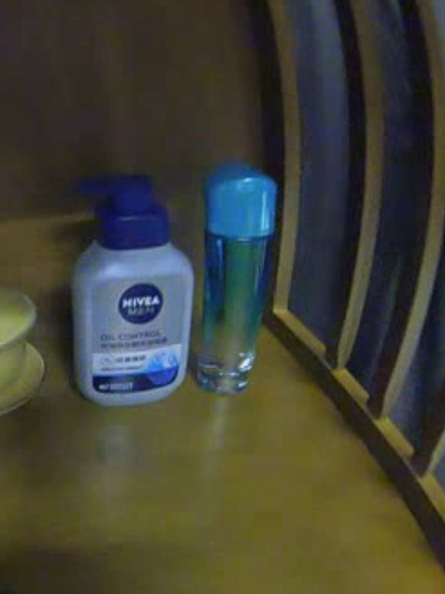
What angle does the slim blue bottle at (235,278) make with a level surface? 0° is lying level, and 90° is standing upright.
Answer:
88°.
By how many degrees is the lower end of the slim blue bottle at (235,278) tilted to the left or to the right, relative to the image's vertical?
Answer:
5° to the left.
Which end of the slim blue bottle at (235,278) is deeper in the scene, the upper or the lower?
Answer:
The lower end.
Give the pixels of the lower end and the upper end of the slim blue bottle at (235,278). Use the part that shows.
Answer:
(218,393) and (239,163)
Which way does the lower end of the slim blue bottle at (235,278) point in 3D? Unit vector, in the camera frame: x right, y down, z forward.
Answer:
(-0.10, 0.87, 0.49)
